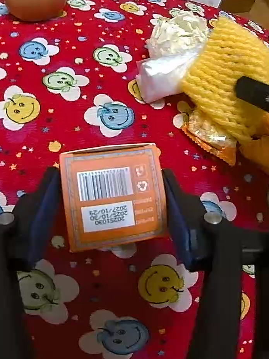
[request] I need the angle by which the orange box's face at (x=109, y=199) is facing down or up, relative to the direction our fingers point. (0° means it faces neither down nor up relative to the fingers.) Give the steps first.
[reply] Normal (right, down, forward): (0.20, -0.06, -0.98)
Fingers: (-0.10, -0.52, 0.85)
Result: Up by 35°
